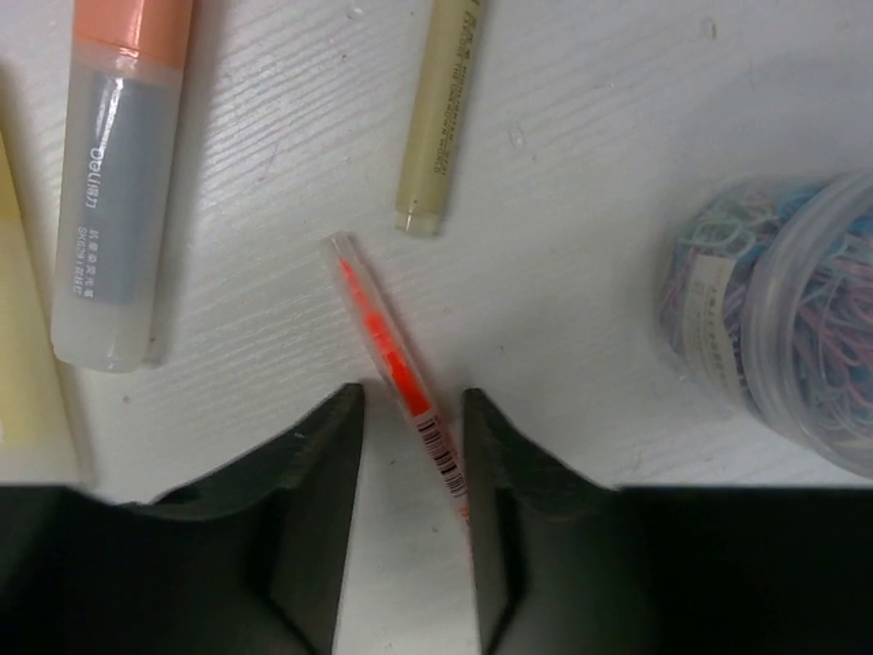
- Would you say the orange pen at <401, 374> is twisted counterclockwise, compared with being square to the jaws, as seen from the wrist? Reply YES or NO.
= YES
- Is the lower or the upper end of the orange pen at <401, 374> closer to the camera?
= Upper.
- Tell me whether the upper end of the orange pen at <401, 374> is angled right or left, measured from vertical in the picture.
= Left.
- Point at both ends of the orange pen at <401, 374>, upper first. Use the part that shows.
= <327, 238> and <477, 514>
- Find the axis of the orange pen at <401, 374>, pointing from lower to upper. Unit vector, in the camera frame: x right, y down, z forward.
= (-0.45, -0.87, -0.18)
